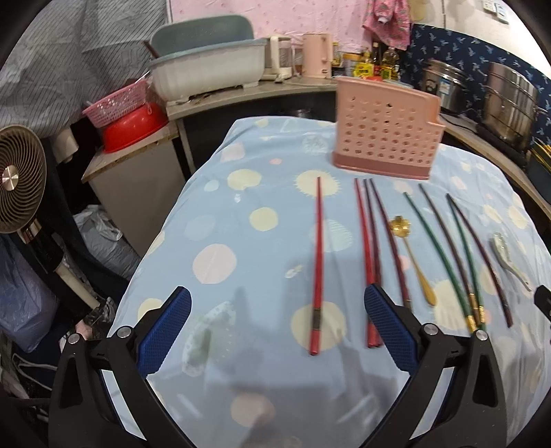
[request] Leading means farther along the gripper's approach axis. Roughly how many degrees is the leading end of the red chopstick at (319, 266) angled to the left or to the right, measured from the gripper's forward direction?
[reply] right by 10°
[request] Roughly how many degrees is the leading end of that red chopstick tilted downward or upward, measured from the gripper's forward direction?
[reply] up by 30°
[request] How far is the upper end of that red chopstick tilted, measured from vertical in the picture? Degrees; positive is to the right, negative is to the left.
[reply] 2
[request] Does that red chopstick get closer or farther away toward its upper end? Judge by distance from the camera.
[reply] farther away
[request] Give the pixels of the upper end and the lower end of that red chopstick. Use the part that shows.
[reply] (318, 176) and (313, 355)
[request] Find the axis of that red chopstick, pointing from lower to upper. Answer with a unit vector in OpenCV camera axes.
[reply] (0.15, -0.70, 0.70)
